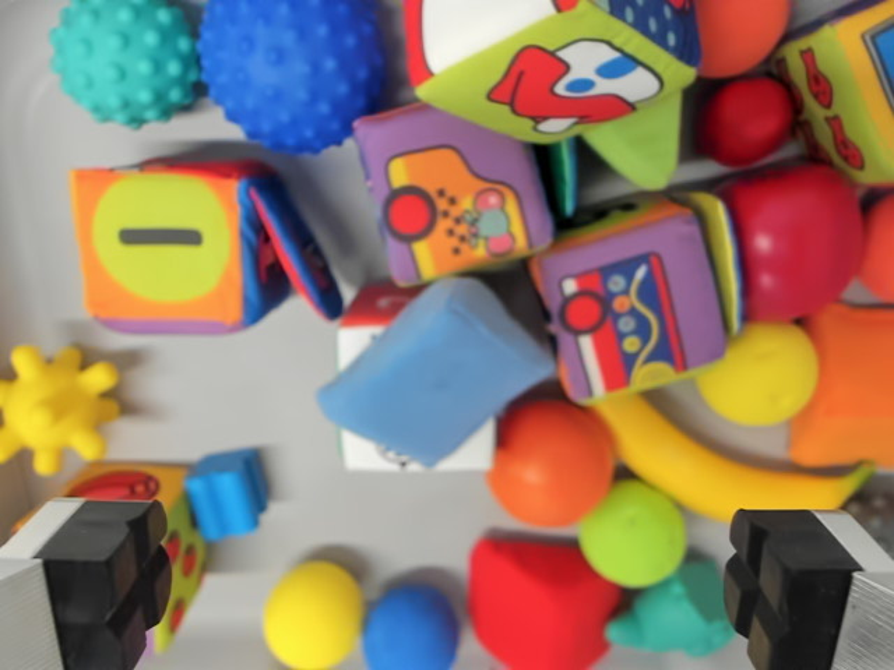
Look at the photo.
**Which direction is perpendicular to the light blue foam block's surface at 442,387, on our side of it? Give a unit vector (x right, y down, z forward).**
x=0.51, y=0.65, z=-0.56

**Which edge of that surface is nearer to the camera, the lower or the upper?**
The upper edge

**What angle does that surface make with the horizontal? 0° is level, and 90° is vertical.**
46°

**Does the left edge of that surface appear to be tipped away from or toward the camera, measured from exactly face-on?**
Toward the camera

